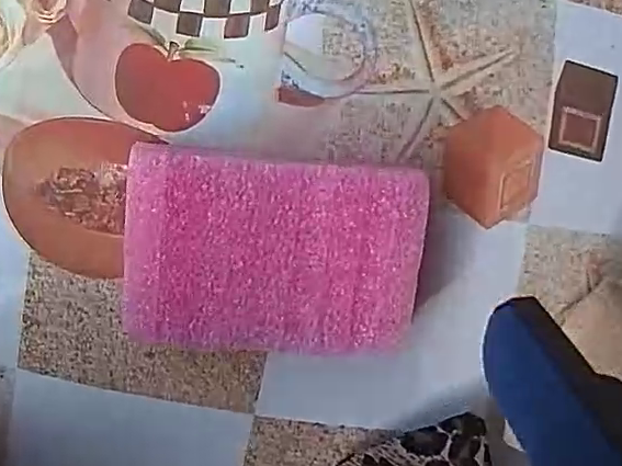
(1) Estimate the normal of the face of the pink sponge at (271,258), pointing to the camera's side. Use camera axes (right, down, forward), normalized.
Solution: (0.15, 0.24, -0.96)
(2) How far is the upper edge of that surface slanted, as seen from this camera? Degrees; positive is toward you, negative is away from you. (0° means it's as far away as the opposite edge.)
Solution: 16
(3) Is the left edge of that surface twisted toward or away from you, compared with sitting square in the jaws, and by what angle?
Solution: 1° away
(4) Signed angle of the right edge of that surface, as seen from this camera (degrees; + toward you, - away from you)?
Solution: -6
